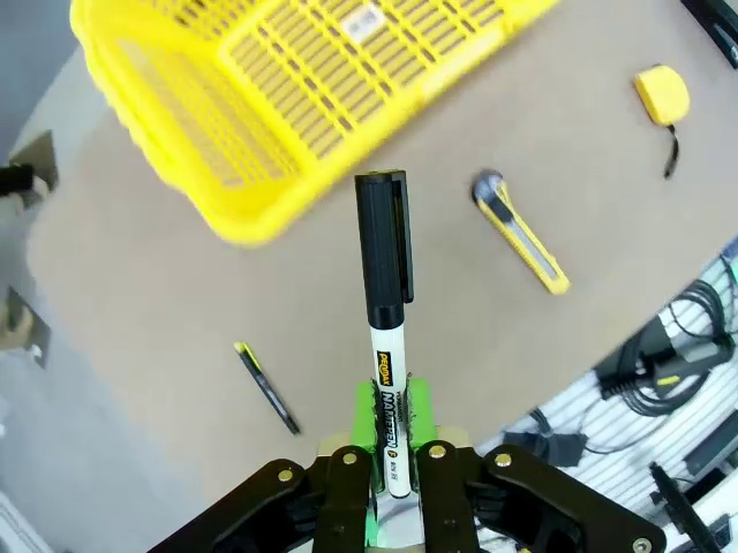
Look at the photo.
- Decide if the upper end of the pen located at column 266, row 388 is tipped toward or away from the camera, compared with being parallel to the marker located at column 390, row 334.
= Away.
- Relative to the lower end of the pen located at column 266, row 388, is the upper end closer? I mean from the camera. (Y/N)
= Y
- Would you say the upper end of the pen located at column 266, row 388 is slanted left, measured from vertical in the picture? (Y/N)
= Y
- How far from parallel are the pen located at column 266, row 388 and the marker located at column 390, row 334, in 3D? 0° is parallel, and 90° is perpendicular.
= 26°.
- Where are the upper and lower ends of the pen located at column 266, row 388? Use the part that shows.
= column 237, row 341 and column 297, row 434
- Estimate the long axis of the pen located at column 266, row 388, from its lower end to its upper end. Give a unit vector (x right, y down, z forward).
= x=-0.48, y=-0.87, z=-0.14
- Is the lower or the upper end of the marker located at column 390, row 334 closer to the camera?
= Upper.
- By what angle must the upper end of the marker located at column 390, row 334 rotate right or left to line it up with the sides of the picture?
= Turn it 3° right.
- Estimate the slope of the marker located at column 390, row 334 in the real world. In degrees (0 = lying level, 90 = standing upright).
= 4°.
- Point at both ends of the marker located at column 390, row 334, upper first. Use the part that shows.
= column 381, row 171 and column 397, row 497
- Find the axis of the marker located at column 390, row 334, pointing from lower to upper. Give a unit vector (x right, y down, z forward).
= x=-0.06, y=-0.96, z=-0.28
